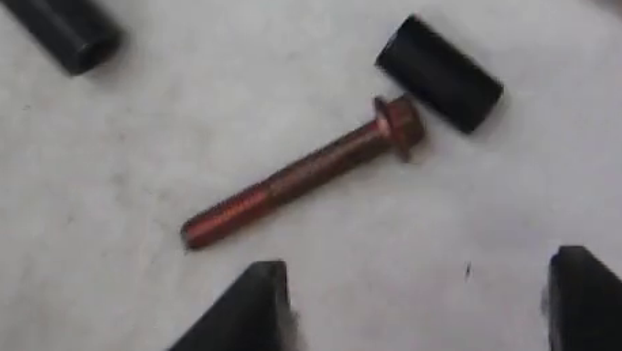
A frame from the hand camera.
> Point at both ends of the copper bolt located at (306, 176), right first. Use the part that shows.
(419, 116) and (183, 240)
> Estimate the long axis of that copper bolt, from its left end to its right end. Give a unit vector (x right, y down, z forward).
x=0.87, y=-0.45, z=-0.22
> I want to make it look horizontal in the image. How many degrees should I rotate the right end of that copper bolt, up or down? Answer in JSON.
{"turn": "down", "degrees": 28}
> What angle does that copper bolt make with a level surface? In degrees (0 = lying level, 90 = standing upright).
3 deg.
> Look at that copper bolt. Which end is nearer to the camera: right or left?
The right end.
